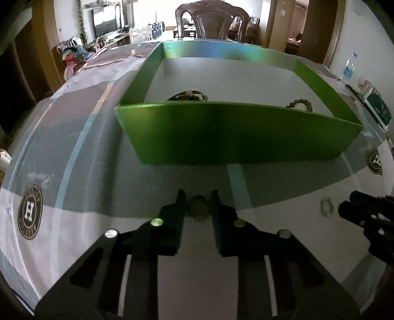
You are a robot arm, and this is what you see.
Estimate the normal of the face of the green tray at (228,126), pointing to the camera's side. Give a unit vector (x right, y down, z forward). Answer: (0.04, 0.84, -0.54)
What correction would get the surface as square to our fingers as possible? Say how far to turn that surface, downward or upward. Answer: Turn it up by 40°
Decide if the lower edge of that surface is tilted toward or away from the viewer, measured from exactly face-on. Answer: Away
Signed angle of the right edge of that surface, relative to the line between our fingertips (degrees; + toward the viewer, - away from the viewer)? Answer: -2
